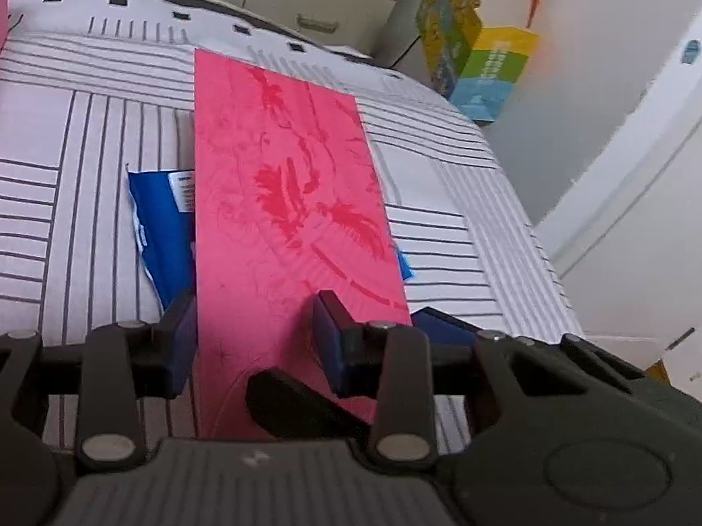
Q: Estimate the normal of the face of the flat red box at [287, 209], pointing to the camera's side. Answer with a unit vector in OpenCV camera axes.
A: x=0.59, y=-0.39, z=-0.71
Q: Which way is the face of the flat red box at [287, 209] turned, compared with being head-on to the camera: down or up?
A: up
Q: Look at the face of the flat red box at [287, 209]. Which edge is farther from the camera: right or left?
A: the right edge
